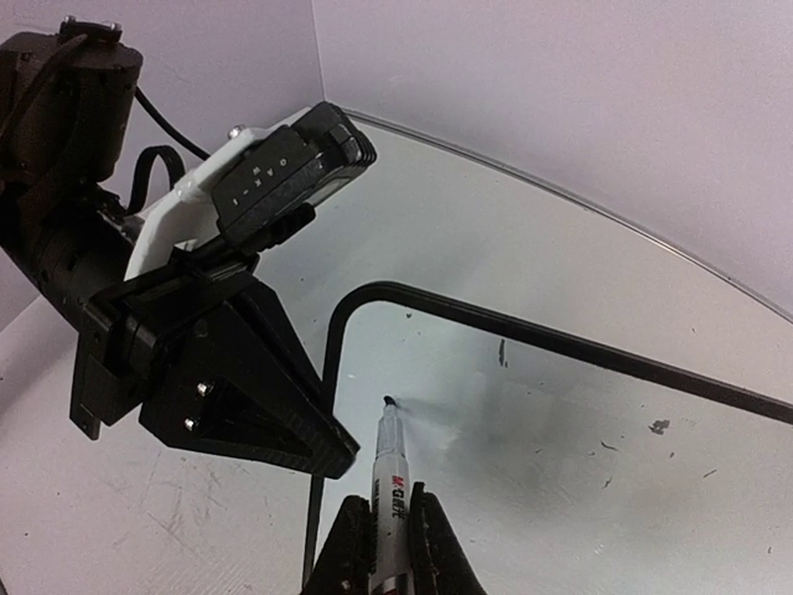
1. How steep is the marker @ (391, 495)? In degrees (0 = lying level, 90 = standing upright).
36 degrees
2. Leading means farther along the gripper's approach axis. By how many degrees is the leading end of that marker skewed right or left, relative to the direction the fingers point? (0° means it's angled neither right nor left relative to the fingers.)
right by 1 degree
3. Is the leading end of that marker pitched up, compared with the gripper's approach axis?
no
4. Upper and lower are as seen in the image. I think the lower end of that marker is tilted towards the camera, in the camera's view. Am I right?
yes
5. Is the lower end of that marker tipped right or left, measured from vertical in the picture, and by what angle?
0 degrees
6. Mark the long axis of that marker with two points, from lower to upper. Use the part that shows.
(391, 594) and (390, 397)
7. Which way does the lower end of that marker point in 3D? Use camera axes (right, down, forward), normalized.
x=0.02, y=0.24, z=-0.97
